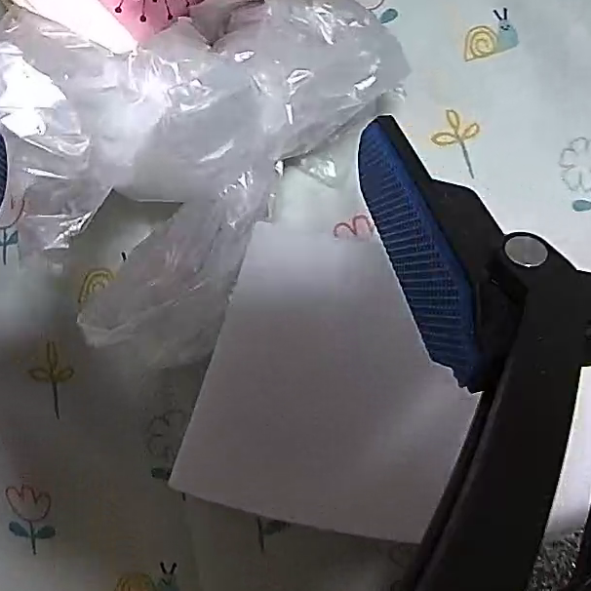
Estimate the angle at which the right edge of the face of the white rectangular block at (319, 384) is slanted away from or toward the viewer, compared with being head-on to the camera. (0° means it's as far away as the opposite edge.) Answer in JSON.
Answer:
{"direction": "toward", "degrees": 3}
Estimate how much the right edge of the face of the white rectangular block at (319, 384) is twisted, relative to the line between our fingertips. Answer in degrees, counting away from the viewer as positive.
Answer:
-15
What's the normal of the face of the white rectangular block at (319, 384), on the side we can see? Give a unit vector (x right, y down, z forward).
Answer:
(-0.09, -0.04, -1.00)
